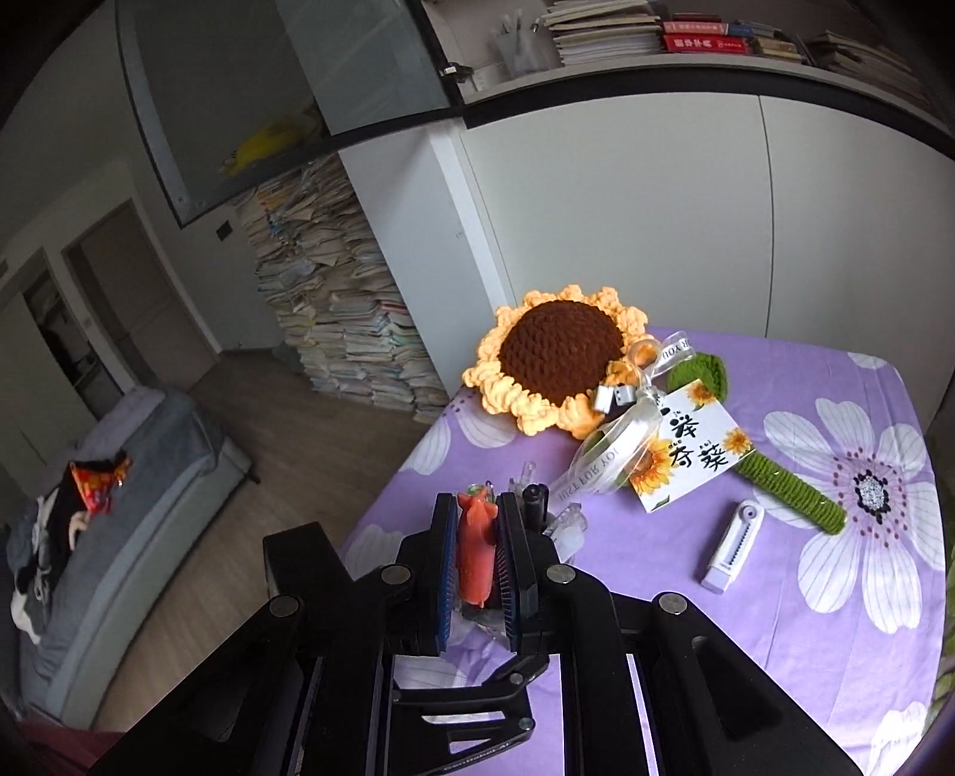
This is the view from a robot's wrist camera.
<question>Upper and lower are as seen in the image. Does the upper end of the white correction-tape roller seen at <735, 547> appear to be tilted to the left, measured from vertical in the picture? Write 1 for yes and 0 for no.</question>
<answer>0</answer>
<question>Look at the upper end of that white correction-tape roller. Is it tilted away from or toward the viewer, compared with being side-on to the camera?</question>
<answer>away</answer>
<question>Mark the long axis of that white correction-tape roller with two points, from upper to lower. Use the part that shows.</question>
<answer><755, 501> and <711, 591></answer>
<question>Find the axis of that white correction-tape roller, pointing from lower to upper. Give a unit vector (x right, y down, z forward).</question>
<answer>[0.68, -0.64, 0.36]</answer>
